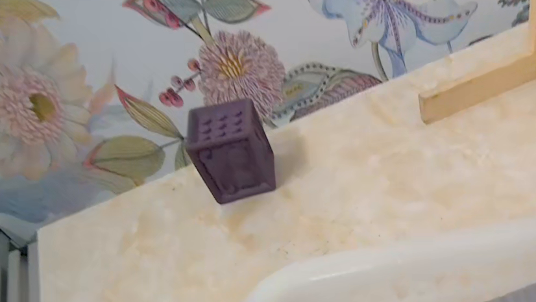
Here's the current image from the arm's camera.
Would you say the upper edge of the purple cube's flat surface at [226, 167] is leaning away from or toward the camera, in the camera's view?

Toward

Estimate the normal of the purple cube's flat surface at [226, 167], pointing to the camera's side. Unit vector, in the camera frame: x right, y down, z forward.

(0.00, 0.48, -0.88)

